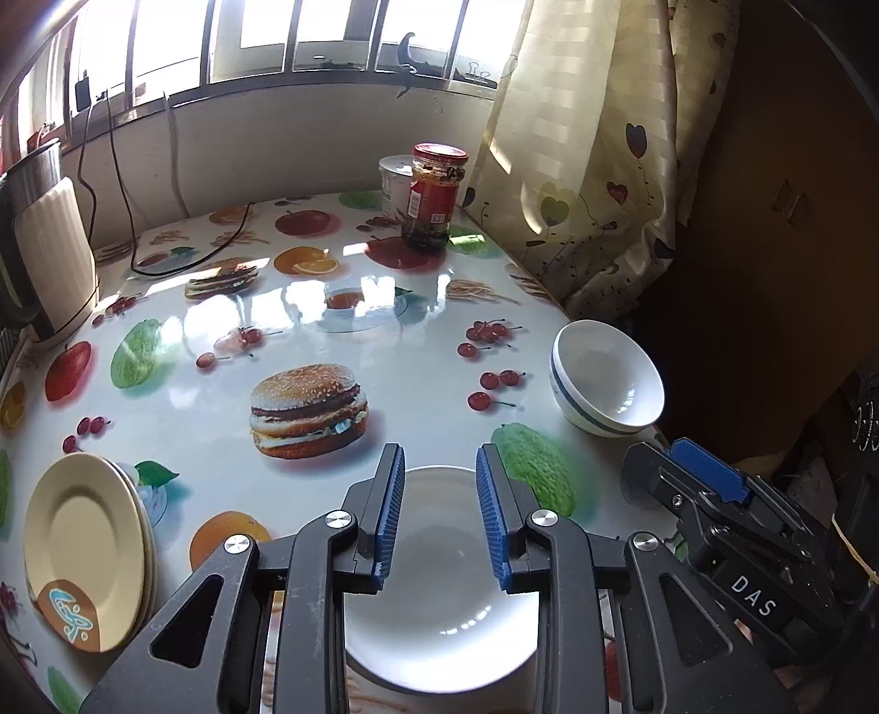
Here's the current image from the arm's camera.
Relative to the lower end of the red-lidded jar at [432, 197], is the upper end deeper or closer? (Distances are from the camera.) Closer
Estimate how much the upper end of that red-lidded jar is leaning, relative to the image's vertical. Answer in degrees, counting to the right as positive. 12
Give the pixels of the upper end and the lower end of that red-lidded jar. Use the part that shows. [444, 144] and [422, 251]
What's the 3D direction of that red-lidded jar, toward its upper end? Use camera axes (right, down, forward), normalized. x=0.19, y=-0.68, z=-0.71
